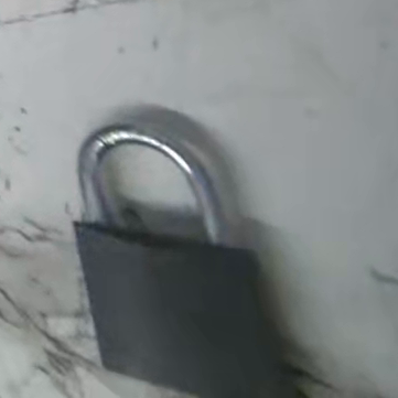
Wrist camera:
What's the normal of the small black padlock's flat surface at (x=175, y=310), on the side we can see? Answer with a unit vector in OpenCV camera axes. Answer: (-0.23, 0.03, -0.97)
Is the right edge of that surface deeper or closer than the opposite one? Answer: closer
